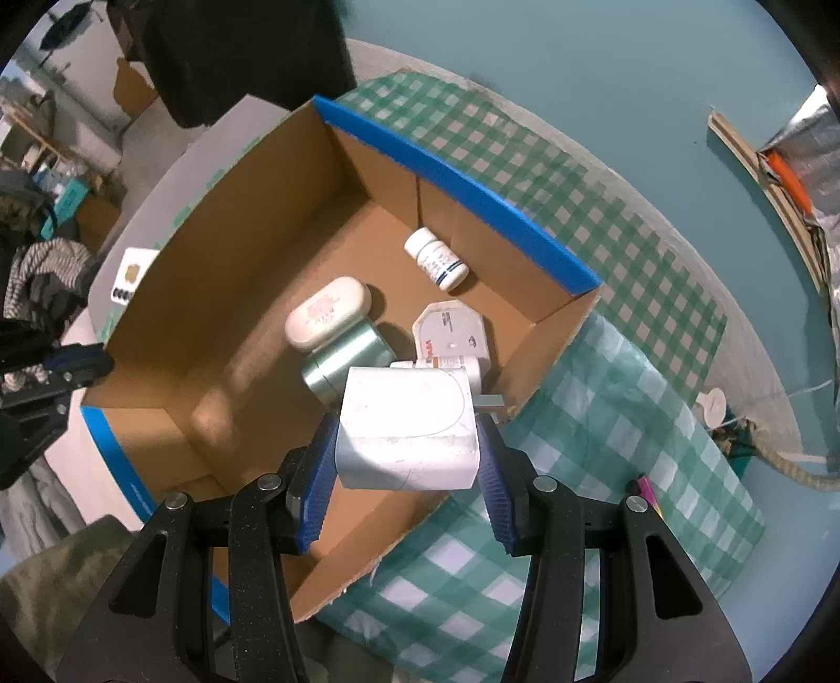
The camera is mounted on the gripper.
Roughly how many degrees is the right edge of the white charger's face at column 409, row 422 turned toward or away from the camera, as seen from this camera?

Away by 1°

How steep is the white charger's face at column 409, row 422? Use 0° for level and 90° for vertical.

33°

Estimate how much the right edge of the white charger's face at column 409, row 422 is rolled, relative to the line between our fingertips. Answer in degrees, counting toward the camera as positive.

-1

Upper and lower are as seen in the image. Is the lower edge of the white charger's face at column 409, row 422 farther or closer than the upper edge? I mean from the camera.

Closer

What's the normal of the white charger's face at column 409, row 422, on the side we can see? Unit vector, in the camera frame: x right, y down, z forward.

[0.05, -0.66, -0.75]

